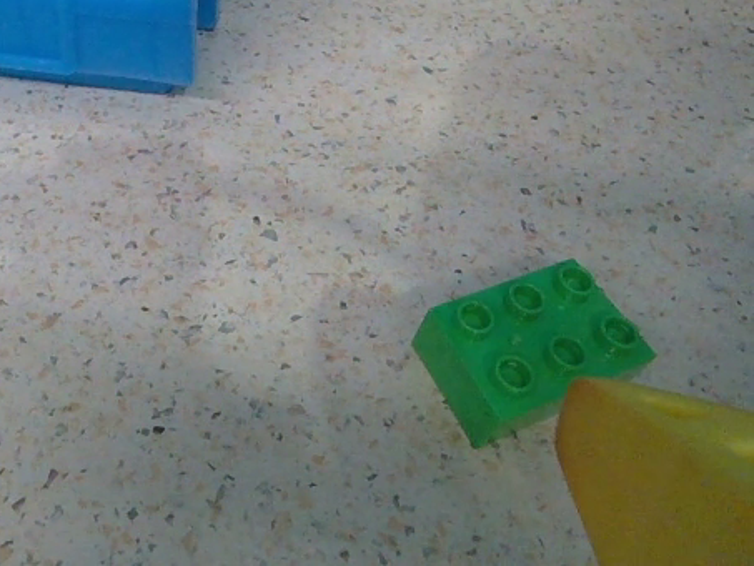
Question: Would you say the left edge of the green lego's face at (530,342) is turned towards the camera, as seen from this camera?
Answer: yes

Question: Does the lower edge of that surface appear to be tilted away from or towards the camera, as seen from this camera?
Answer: towards the camera

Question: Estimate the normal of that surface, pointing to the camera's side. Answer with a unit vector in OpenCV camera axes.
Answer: [0.22, -0.53, -0.82]

